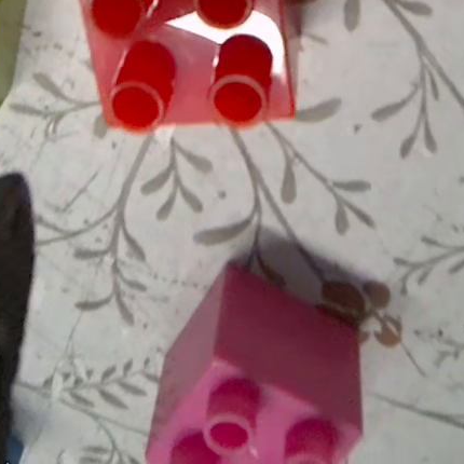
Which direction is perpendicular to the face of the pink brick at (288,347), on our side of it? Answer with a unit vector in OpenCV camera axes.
[0.43, -0.58, -0.69]
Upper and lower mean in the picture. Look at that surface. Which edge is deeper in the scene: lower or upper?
Upper
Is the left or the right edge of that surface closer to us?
Left
